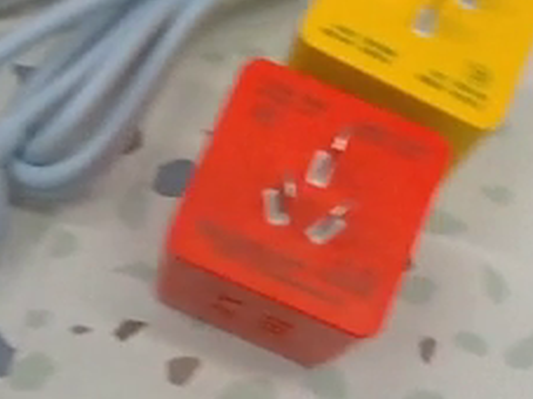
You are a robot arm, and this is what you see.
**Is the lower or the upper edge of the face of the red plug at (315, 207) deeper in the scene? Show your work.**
Normal (right, down, forward): [0.16, -0.31, -0.94]
Result: Upper

